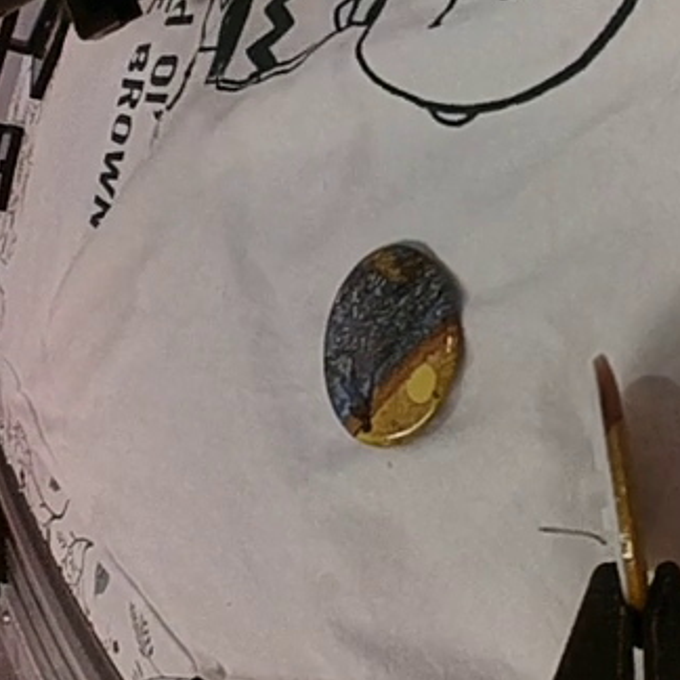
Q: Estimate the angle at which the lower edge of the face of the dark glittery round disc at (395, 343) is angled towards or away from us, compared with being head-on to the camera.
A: Towards by 9 degrees.
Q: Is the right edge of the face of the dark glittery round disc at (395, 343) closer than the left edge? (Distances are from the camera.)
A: Yes.
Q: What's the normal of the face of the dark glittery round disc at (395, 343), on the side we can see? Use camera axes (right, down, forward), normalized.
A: x=-0.78, y=-0.11, z=-0.61
